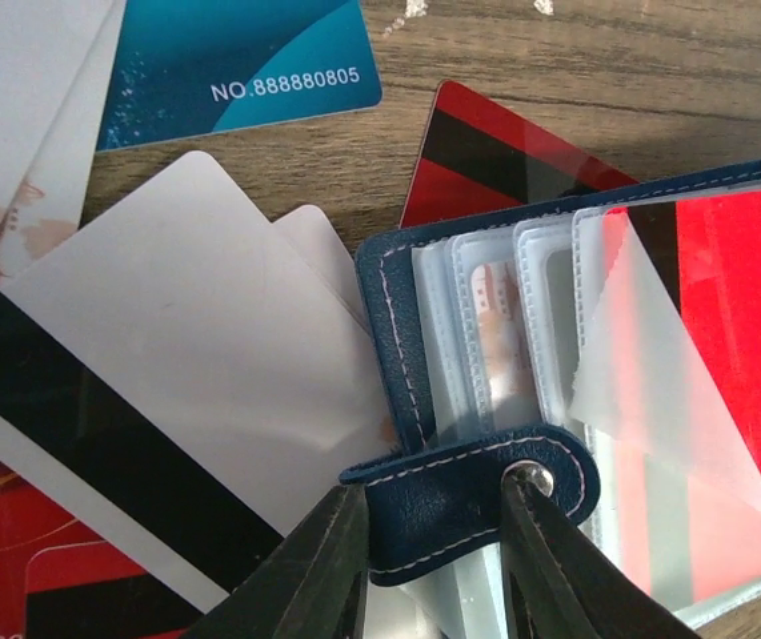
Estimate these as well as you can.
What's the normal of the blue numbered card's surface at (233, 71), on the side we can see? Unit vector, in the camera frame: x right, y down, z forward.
[0.34, 0.06, -0.94]

